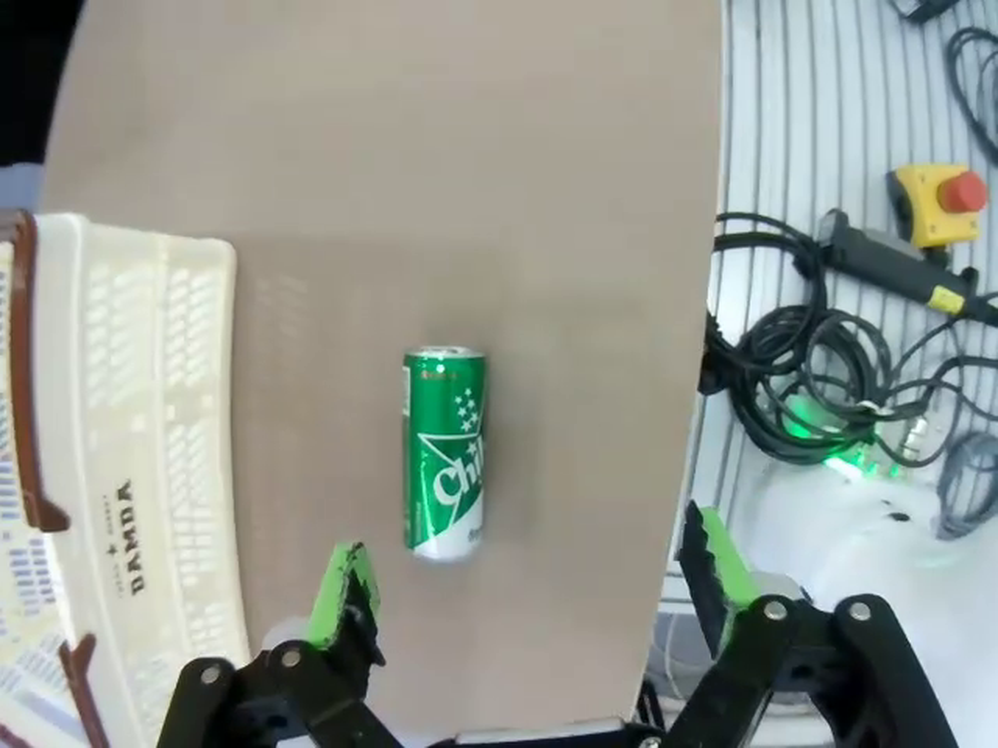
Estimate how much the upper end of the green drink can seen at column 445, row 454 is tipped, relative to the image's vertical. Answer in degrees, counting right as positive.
-1
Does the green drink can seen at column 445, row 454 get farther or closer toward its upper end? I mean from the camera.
closer
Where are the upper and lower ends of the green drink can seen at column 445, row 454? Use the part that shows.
column 444, row 346 and column 447, row 561
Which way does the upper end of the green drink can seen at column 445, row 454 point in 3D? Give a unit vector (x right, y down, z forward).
(0.01, -0.99, -0.12)
